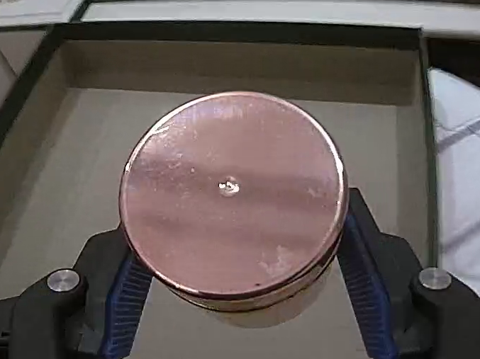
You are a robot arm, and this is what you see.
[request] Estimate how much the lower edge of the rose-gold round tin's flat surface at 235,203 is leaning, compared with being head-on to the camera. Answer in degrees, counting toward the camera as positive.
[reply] 20
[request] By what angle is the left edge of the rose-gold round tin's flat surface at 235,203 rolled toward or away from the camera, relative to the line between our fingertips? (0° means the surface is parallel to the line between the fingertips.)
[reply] away from the camera by 5 degrees
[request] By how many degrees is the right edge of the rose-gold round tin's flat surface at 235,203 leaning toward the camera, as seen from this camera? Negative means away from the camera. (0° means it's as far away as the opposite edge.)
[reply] 6
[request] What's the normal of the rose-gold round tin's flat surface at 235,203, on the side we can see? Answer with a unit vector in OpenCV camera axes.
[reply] x=-0.09, y=-0.40, z=-0.91
